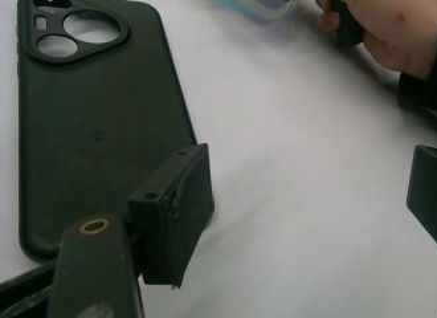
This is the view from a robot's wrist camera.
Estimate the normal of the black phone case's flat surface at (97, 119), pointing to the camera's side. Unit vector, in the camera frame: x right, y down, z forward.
(0.18, -0.50, -0.85)
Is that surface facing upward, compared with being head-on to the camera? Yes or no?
yes
